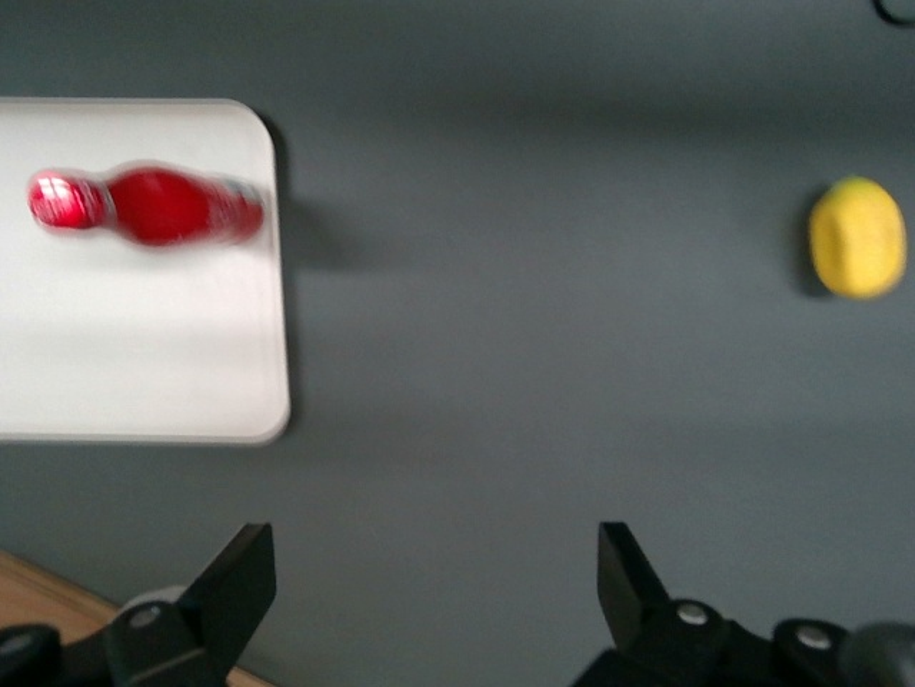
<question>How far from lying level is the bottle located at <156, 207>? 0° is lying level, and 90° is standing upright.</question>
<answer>81°.</answer>
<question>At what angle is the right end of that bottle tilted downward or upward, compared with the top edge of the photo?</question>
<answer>Down by 5°.</answer>
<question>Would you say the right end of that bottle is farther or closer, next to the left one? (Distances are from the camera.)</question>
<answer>Farther.</answer>
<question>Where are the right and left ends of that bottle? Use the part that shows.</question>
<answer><263, 216> and <28, 196></answer>
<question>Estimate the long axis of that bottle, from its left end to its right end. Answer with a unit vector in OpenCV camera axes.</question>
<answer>x=0.16, y=-0.18, z=0.97</answer>
